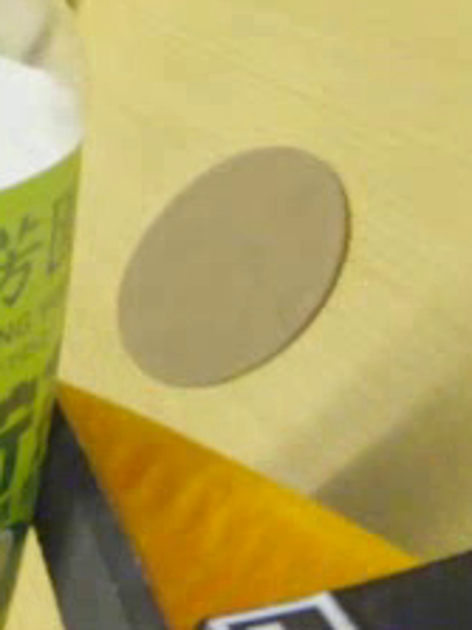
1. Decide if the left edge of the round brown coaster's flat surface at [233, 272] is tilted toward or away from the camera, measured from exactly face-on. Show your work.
Normal (right, down, forward): x=-0.61, y=-0.38, z=-0.70
Result: away from the camera
